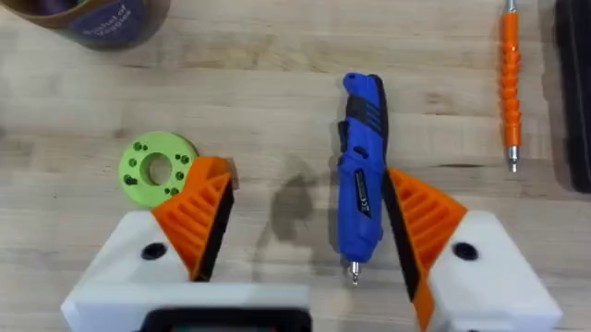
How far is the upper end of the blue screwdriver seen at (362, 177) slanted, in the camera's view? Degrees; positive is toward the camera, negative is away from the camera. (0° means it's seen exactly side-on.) -7
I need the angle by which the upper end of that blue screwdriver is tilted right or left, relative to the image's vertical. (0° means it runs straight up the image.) Right by 4 degrees.
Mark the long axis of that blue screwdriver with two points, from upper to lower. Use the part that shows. (369, 73) and (354, 284)
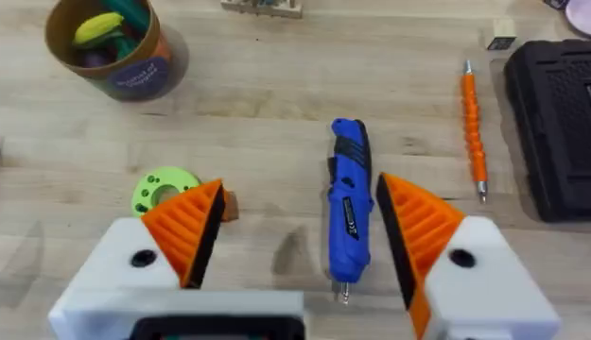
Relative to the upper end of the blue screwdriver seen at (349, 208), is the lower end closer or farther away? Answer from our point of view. Closer.
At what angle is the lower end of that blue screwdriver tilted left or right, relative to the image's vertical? Left by 1 degree.
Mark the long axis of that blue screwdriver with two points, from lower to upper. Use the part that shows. (348, 303) and (350, 118)
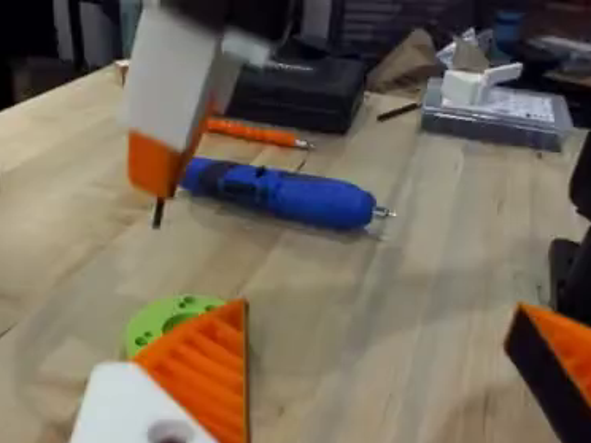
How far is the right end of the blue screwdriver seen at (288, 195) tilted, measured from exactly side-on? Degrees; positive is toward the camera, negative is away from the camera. 18
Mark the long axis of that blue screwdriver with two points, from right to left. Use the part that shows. (393, 218) and (183, 172)
